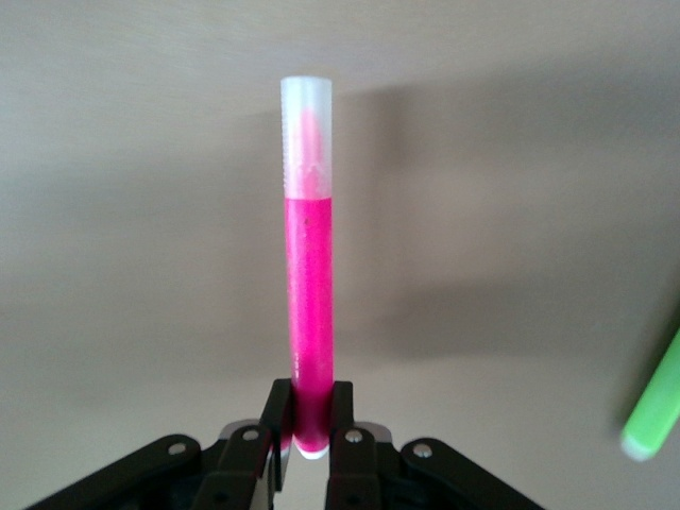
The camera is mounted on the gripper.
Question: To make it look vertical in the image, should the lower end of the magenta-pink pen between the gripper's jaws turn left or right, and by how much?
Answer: turn it left by 2 degrees

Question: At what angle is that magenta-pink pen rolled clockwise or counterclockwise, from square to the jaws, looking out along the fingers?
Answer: 0 degrees

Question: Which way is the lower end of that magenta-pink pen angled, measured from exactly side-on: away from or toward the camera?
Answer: away

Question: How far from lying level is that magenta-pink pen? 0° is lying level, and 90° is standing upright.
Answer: 11 degrees

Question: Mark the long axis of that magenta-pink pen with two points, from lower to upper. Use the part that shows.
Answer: [315, 458] and [303, 76]

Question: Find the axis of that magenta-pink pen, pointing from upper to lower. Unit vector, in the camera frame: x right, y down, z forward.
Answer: [0.01, 0.98, 0.22]

